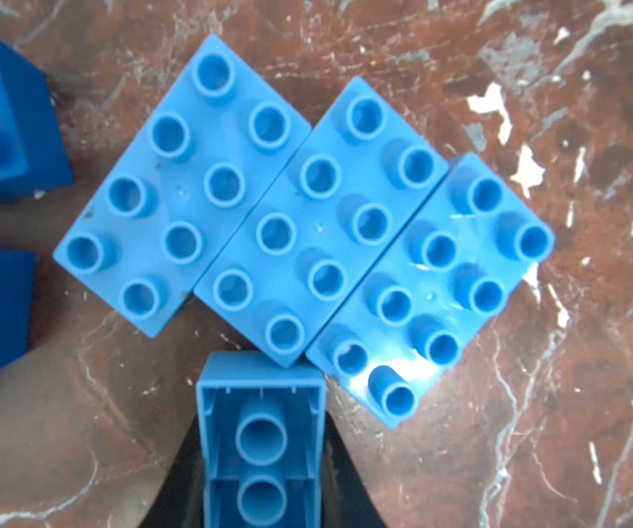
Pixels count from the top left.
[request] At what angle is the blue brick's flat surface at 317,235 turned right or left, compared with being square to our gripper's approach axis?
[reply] 1° right
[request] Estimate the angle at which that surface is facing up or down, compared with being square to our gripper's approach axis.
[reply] 21° up
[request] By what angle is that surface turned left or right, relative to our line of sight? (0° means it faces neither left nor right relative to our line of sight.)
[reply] 12° right
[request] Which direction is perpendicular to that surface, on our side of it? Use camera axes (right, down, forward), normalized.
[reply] (0.21, 0.11, -0.97)
